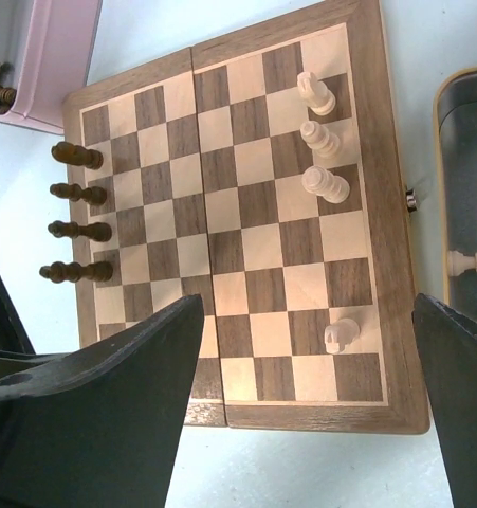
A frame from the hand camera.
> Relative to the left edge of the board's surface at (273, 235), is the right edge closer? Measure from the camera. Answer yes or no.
Yes
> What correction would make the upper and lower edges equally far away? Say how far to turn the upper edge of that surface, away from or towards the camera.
Turn it towards the camera by 3 degrees
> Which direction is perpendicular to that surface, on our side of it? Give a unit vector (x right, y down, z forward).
(-0.51, -0.01, -0.86)
